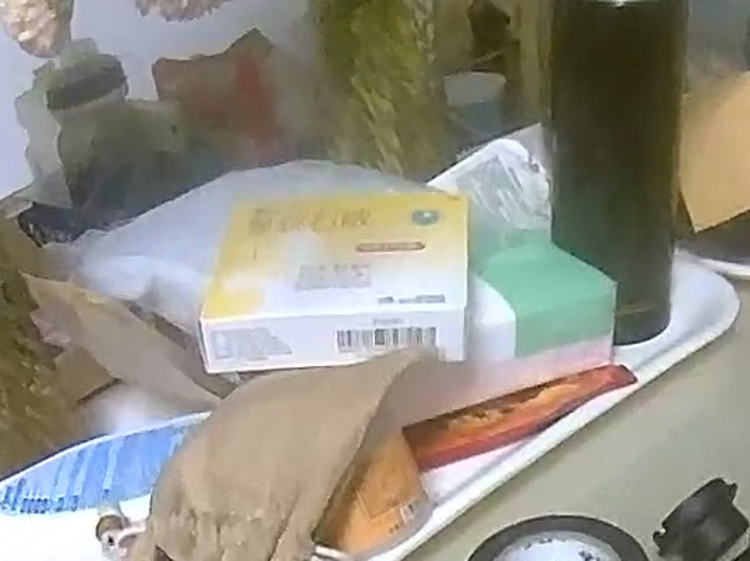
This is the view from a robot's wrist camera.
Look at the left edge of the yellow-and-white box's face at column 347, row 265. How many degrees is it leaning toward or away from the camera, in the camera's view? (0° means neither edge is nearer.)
7 deg away from the camera
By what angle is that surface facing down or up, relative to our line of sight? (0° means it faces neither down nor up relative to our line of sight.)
57 deg up
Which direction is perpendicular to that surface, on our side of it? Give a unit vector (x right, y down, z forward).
x=-0.04, y=-0.83, z=-0.55
